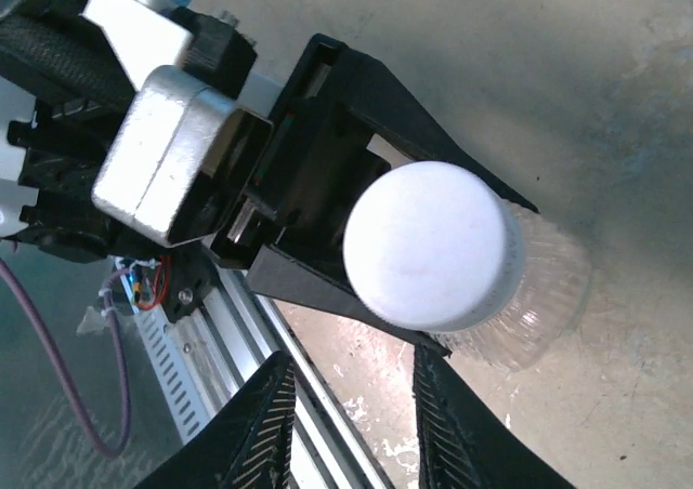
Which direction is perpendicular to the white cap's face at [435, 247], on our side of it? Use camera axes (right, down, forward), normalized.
x=-0.43, y=-0.13, z=-0.89
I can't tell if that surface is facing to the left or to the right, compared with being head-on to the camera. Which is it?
left
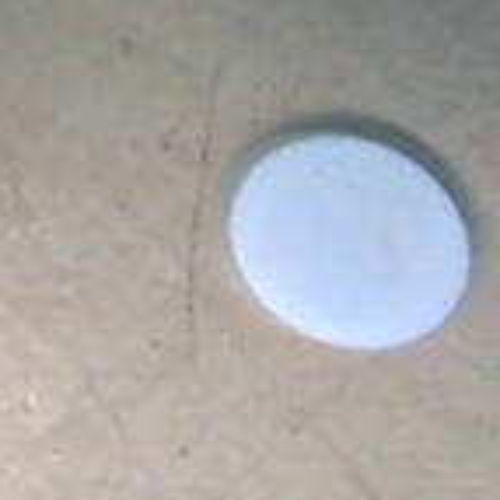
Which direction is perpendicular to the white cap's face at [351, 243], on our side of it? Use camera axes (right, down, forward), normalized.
x=0.21, y=0.03, z=-0.98
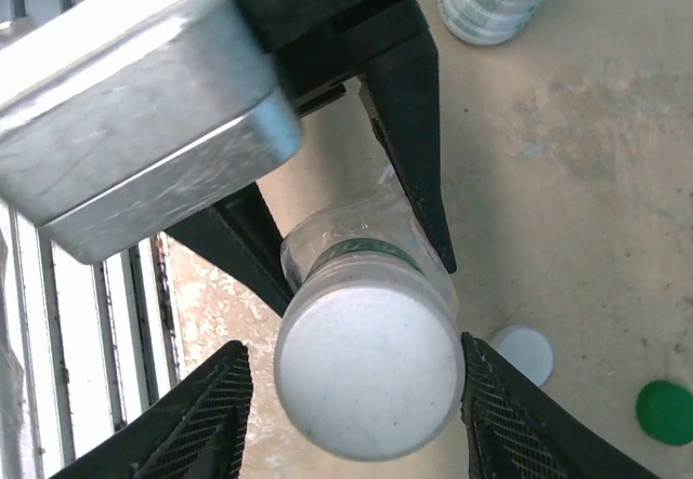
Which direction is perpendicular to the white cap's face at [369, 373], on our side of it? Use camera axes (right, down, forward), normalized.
x=-0.05, y=0.10, z=-0.99
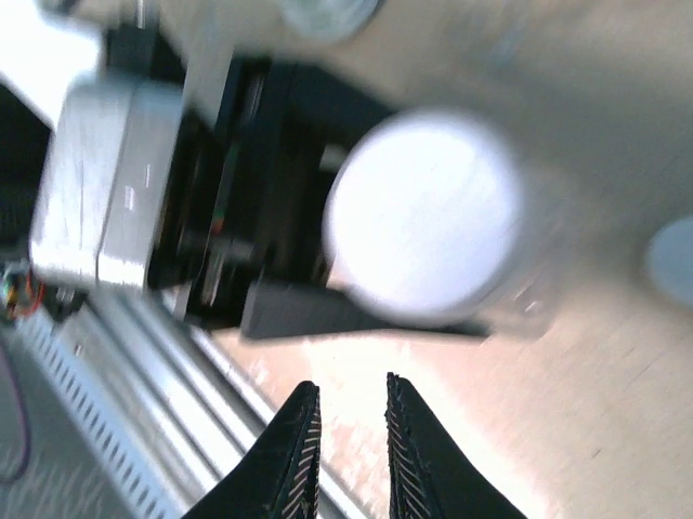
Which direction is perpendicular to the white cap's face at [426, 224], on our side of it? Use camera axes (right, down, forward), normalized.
x=-0.42, y=-0.02, z=-0.91
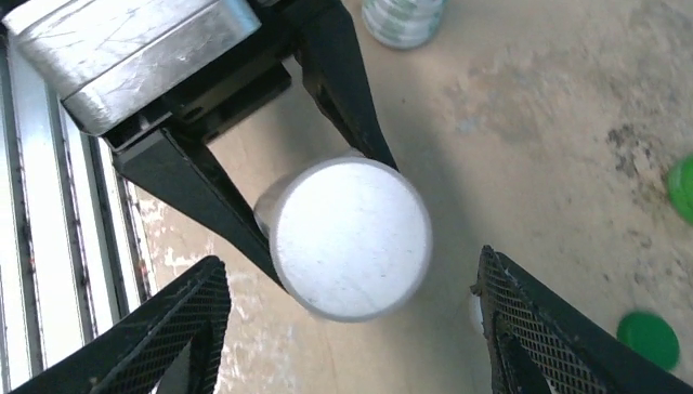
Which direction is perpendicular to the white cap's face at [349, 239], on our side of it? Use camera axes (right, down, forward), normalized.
x=0.02, y=-0.08, z=-1.00
